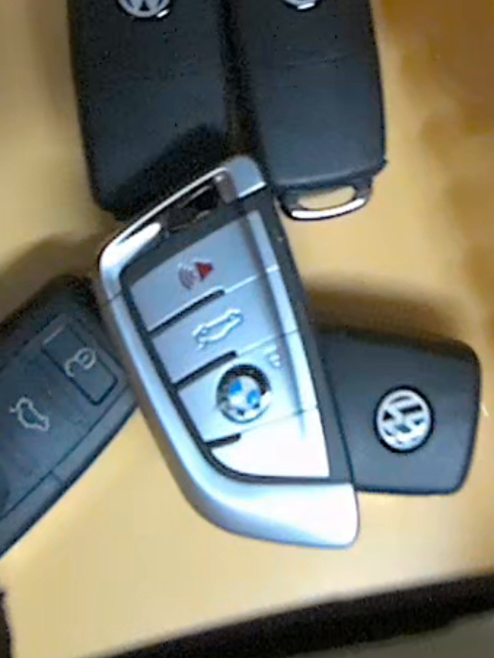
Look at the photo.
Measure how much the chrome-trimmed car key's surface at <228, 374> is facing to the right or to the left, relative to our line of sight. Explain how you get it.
Normal (right, down, forward): [0.02, 0.15, -0.99]
Result: 0 degrees
